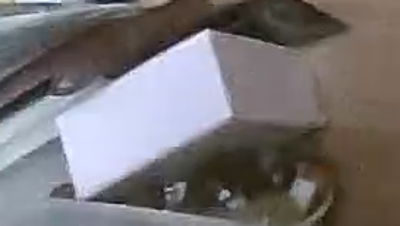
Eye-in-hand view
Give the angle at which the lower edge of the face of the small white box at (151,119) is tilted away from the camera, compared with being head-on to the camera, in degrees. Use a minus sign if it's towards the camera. 6
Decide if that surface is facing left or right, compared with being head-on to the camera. left
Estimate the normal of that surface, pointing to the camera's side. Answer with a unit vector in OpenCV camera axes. (-0.49, 0.07, -0.87)
